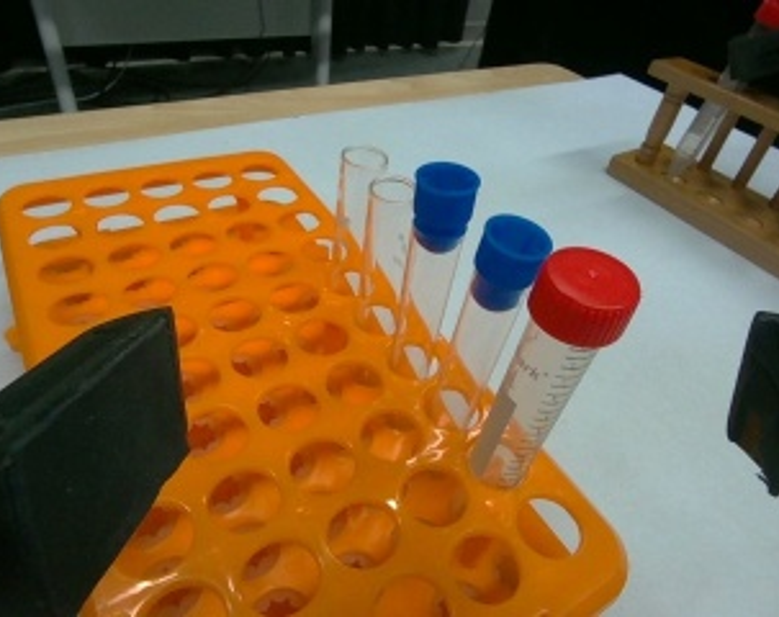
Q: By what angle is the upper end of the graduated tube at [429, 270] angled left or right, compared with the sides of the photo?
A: right by 11 deg
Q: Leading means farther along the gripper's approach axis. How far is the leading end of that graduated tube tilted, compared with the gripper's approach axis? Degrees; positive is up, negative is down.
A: -60
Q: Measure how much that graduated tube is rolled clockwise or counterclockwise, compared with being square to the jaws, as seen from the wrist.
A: clockwise by 7 deg
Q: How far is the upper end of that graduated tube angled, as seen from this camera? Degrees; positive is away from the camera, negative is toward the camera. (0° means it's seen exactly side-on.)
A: -45
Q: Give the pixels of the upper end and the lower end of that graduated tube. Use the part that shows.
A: [450, 162] and [408, 376]
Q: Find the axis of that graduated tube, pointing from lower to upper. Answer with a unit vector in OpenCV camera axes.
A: [0.09, -0.67, -0.74]
